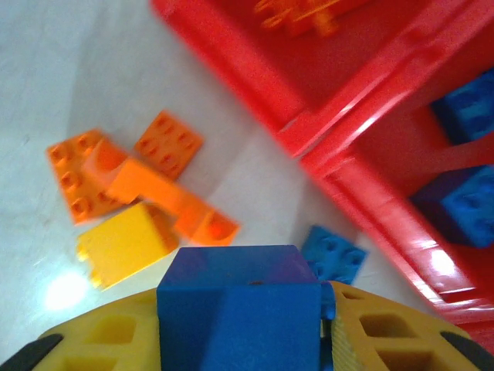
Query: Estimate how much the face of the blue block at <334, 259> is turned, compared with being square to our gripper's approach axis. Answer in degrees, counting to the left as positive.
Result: -2
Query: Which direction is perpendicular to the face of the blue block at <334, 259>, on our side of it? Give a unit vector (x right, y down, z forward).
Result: x=0.03, y=-0.09, z=-1.00
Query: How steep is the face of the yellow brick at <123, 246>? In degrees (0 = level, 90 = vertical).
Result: 0 deg
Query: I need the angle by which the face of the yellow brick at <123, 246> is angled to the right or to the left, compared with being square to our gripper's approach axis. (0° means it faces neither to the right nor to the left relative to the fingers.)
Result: 2 deg to the right
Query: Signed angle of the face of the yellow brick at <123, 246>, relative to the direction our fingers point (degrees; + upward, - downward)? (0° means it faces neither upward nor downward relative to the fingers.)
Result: 30
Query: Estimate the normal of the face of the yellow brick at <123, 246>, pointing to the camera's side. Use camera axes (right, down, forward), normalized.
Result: x=0.03, y=-0.07, z=-1.00
